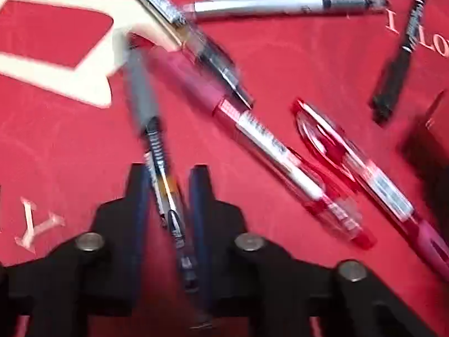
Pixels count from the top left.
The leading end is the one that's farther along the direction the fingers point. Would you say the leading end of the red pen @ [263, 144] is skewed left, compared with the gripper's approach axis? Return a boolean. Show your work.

Ends: left [150, 43]; right [371, 246]
Axis, right to left (right, down, forward): (-0.72, -0.69, 0.08)
Fingers: (-0.16, -0.47, 0.87)
Result: True

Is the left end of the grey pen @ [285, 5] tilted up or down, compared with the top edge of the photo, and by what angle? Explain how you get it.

Ends: left [181, 12]; right [388, 3]
Result: Down by 3 deg

